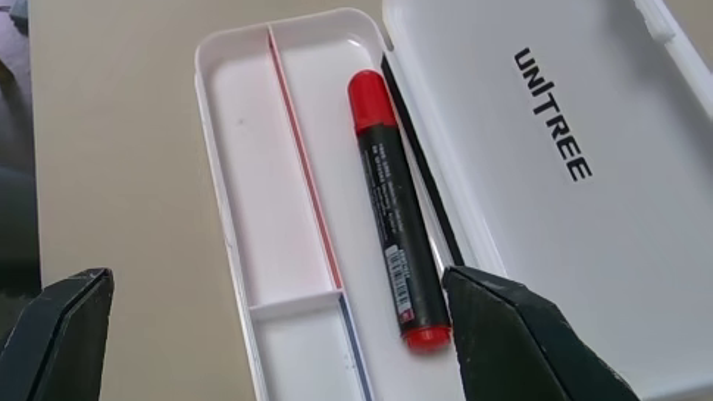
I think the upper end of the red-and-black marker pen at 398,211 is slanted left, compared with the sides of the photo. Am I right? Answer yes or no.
yes
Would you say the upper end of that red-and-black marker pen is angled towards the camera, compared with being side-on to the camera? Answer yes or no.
no
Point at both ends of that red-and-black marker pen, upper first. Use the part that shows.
366,70 and 430,352
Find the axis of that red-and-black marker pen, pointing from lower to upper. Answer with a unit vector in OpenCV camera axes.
x=-0.18, y=-0.88, z=0.45
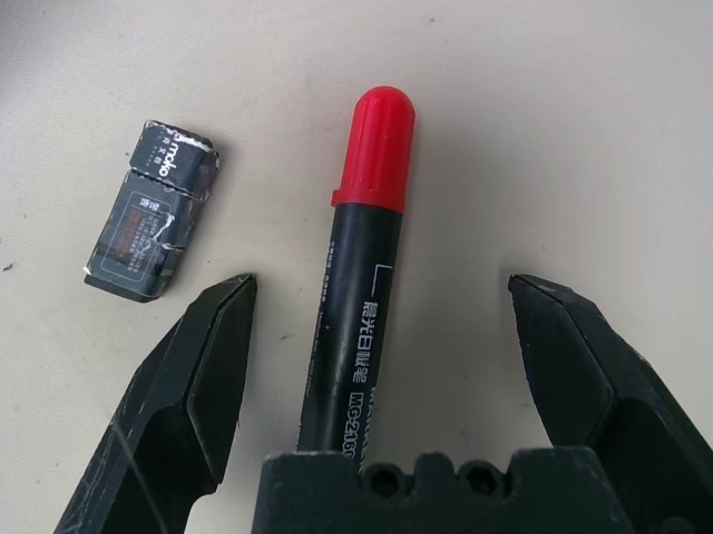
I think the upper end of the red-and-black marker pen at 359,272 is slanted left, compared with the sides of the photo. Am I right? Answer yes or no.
no
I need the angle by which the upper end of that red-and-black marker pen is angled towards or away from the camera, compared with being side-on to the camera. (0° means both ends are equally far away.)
5 degrees away from the camera
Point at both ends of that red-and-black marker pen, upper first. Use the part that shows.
387,87 and 330,458
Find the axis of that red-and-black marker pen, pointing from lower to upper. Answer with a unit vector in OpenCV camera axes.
x=0.15, y=-0.99, z=0.08
